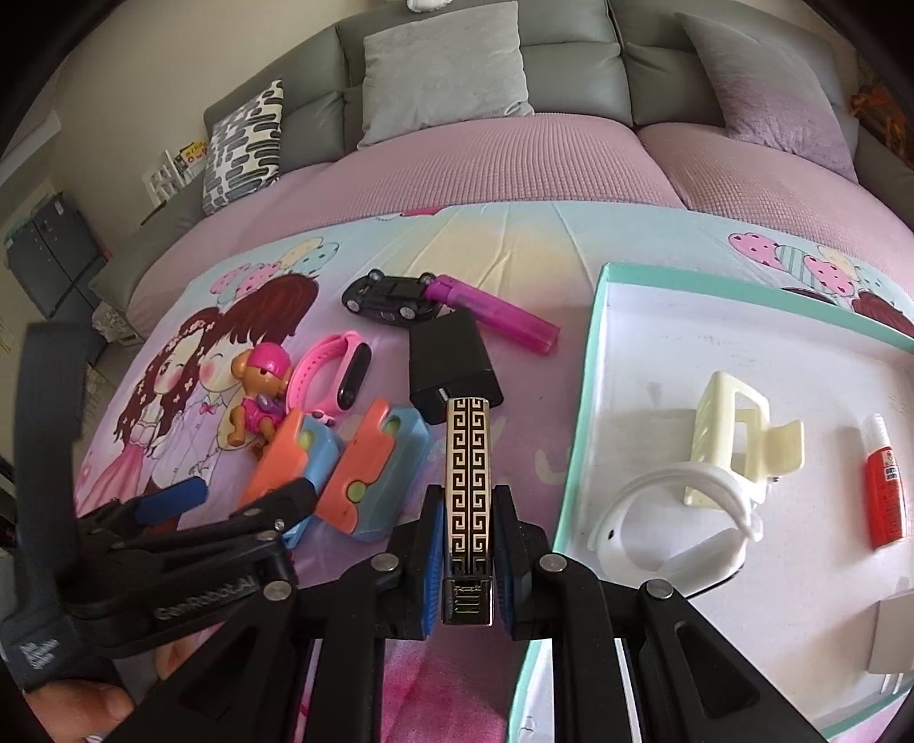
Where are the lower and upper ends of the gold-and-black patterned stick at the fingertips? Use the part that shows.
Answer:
(468, 624) and (467, 397)
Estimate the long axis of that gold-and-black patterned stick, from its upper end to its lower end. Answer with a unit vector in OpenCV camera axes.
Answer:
x=0.00, y=0.88, z=-0.47
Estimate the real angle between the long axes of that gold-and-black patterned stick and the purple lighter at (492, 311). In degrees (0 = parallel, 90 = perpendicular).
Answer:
57°.
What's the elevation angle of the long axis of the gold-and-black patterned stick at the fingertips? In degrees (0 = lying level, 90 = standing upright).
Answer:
10°.
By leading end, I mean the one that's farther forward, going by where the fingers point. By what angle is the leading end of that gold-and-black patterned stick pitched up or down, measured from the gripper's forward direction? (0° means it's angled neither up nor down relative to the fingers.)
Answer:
52° up.
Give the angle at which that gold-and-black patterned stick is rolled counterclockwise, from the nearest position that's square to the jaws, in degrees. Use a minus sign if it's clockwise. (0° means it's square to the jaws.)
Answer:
0
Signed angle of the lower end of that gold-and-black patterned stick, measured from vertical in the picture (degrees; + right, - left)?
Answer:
0
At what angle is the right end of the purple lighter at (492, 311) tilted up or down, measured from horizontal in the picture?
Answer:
28° down.
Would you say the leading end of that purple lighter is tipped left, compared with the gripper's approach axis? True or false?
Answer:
True.
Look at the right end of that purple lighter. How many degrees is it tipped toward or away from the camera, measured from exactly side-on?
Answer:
14° toward.
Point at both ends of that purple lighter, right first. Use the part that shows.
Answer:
(554, 346) and (430, 279)
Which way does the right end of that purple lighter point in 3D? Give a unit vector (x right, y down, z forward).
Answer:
x=0.84, y=0.50, z=-0.23
